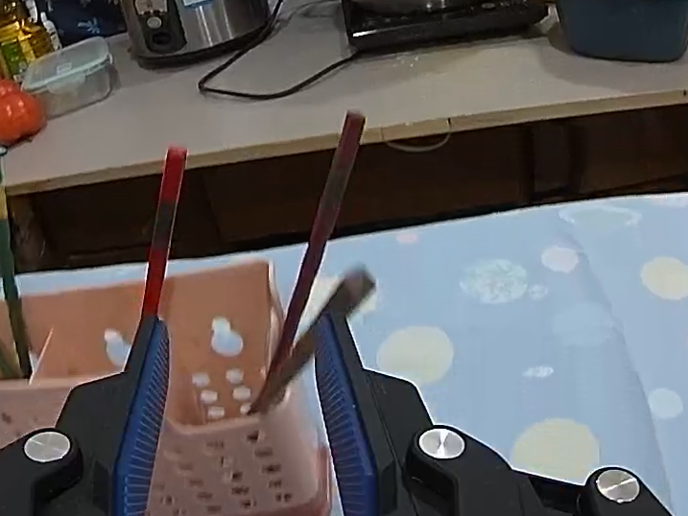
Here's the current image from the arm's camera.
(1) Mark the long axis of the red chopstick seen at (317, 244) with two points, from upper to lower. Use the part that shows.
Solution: (358, 112) and (273, 376)
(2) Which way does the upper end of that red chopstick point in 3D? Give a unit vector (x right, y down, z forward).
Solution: (0.30, -0.89, -0.34)
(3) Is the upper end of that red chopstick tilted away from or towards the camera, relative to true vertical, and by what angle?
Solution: 13° away from the camera
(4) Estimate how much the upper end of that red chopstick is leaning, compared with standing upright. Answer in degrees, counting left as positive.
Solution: -30
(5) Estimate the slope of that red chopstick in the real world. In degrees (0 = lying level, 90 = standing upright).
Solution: 58°
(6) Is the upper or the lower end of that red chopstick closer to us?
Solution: the upper end
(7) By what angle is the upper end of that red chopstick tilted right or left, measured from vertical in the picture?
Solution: 18° right
